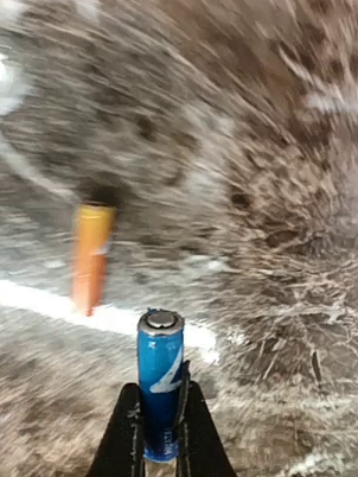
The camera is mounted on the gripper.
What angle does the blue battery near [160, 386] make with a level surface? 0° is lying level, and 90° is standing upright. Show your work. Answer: Ends: lower [158, 462]; upper [161, 310]
Axis, upper to lower (right, down, forward): (-0.02, 0.96, 0.27)
Up: (-0.05, 0.31, -0.95)
Result: 3 degrees.
